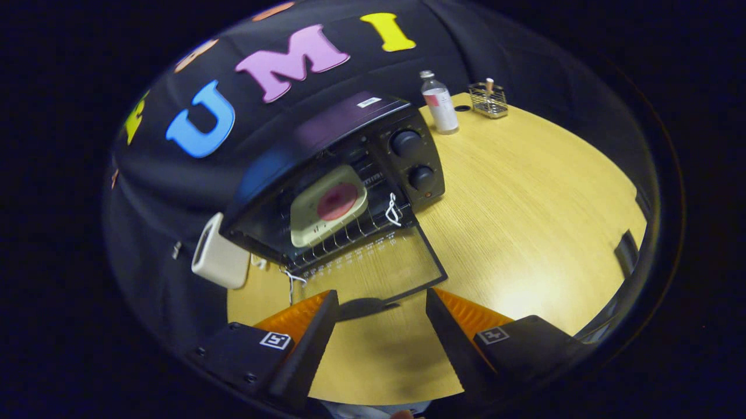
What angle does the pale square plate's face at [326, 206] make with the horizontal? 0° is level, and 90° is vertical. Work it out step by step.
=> Normal (right, down, forward): (-0.46, -0.51, -0.73)
Up: (-0.46, -0.53, -0.71)
Result: 2°
